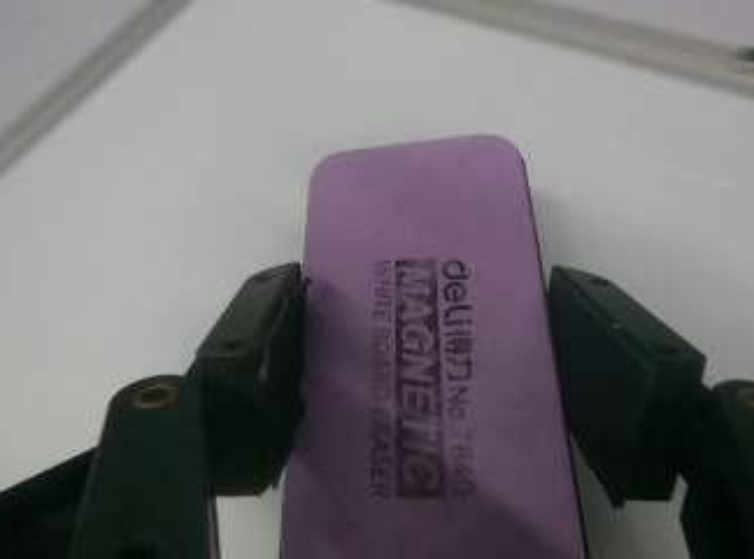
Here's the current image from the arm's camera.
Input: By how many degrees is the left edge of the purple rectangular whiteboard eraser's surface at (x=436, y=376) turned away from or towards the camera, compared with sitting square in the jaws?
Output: 10° away
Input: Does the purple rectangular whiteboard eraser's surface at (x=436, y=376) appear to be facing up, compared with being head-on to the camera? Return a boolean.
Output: true
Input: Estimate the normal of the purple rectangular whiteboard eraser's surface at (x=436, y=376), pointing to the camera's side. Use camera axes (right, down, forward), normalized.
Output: [-0.16, -0.40, -0.90]
